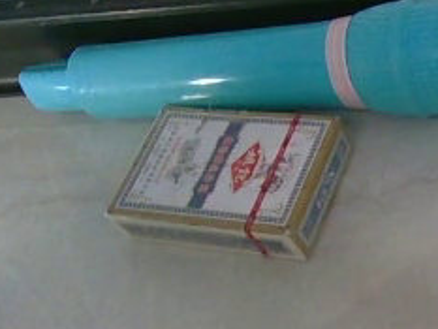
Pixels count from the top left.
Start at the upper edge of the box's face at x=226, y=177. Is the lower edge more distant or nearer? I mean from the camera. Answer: nearer
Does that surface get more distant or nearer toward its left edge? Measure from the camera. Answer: more distant
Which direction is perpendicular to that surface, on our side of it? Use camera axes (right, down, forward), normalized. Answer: x=-0.47, y=-0.62, z=-0.63
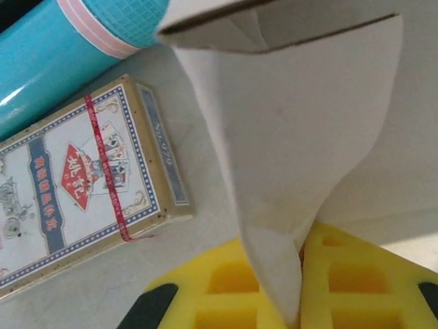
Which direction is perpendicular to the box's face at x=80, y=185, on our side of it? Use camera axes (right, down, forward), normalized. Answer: x=-0.41, y=-0.07, z=-0.91
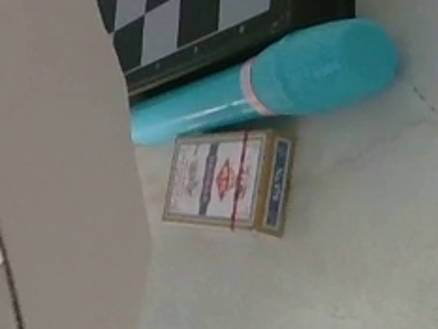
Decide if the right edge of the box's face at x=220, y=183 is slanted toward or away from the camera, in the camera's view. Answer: toward the camera
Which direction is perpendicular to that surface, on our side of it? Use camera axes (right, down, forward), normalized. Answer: x=-0.77, y=-0.21, z=-0.60
